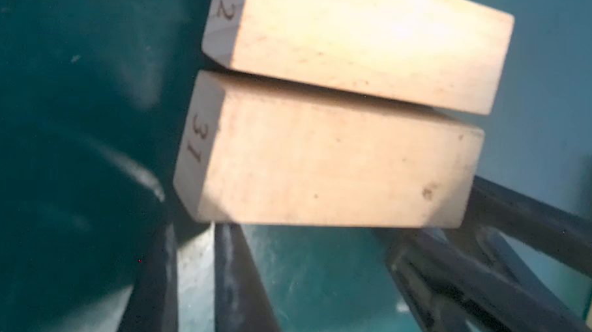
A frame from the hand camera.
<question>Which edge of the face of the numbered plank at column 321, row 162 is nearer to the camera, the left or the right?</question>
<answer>The left edge.</answer>
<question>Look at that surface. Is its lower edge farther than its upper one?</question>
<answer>Yes.</answer>
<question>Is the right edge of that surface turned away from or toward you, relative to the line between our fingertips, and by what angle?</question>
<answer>18° away from me.</answer>
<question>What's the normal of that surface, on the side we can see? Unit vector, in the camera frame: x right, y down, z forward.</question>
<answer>[0.51, 0.45, -0.73]</answer>
